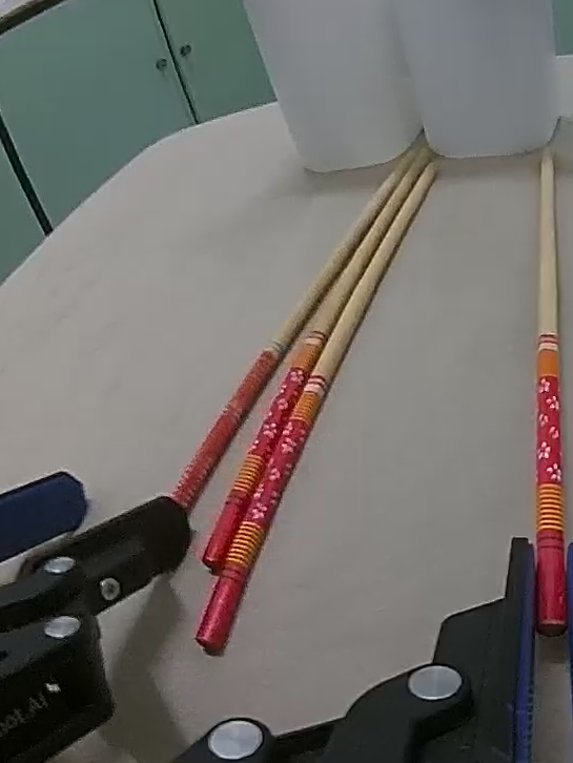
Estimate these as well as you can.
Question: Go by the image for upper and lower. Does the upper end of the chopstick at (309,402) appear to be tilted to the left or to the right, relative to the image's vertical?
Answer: Right

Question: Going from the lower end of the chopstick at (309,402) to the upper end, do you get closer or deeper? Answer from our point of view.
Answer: Deeper

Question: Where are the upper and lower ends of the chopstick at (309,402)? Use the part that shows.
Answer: (435,163) and (206,652)

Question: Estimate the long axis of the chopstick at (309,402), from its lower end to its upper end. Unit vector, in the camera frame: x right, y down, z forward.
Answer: [0.37, -0.69, 0.62]

